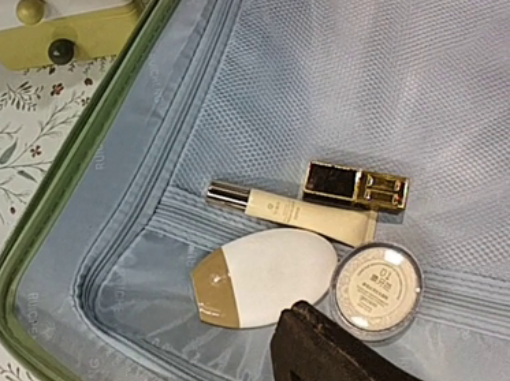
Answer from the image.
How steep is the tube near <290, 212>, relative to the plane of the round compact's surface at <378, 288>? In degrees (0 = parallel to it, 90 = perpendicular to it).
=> 19 deg.
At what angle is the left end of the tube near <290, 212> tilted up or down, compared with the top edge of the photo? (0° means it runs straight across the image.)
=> 14 deg up.
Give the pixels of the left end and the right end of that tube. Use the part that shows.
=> <206, 190> and <374, 232>
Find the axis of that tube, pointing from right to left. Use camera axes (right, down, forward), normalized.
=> (-0.96, -0.25, -0.07)
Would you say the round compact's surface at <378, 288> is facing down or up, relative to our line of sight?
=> Up.
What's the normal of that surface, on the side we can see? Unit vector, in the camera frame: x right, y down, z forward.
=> (-0.17, -0.41, -0.89)
